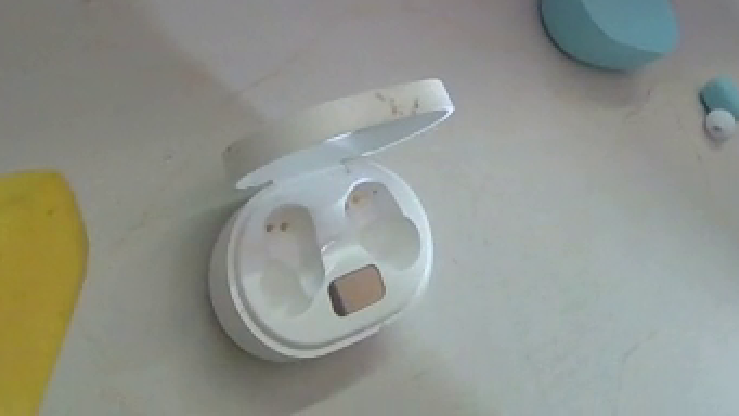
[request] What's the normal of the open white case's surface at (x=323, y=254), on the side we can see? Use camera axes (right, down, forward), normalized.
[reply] [0.47, -0.33, -0.82]
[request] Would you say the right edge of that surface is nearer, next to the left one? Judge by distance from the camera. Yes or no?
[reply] No.
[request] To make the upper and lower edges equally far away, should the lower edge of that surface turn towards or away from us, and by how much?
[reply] Turn it away from us by 19 degrees.
